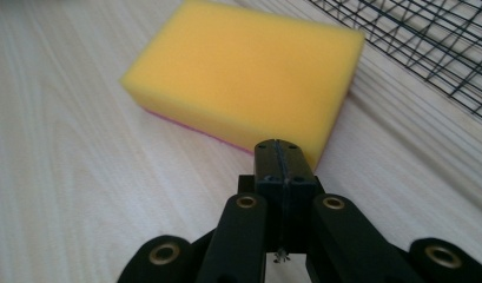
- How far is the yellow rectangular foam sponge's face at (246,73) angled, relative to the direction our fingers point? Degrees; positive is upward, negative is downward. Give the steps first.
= Normal (right, down, forward): [-0.13, -0.40, -0.91]
Fingers: [0.03, -0.31, 0.95]
Result: 42
